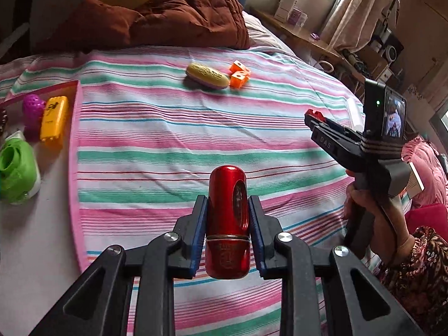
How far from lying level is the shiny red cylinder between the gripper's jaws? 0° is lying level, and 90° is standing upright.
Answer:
4 degrees.
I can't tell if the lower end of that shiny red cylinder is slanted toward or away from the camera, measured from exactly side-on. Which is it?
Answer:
Toward the camera.
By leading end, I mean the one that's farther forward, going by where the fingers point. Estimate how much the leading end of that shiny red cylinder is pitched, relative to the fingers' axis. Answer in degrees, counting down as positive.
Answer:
-40
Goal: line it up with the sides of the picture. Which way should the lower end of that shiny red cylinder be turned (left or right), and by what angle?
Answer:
Turn it 1 degree left.
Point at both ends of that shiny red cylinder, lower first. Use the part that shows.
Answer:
[227, 279] and [226, 165]
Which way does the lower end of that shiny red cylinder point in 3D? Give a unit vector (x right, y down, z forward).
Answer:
(0.00, 0.87, -0.49)
